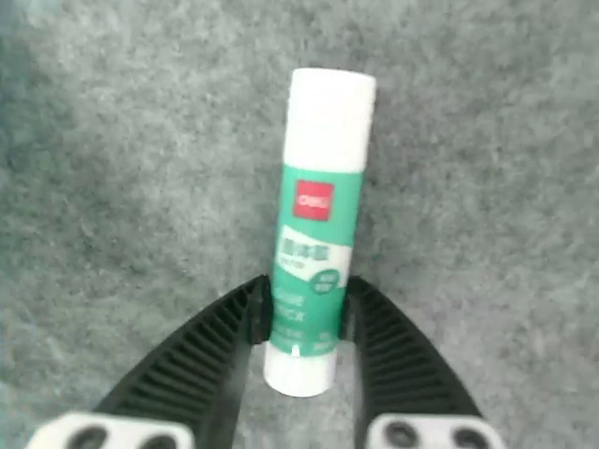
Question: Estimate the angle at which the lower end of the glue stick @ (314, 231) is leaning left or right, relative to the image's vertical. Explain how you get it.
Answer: Ends: lower (292, 396); upper (336, 69)
Result: 8° left

